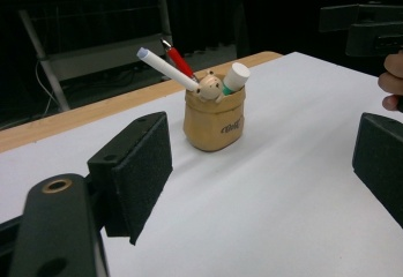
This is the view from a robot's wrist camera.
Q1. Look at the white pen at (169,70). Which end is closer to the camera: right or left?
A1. Left

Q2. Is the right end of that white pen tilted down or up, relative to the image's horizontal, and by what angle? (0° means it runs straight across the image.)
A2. Down by 33°

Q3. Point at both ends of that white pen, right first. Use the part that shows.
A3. (196,88) and (138,51)

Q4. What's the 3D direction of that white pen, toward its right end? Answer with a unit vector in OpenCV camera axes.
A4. (0.81, 0.44, 0.38)

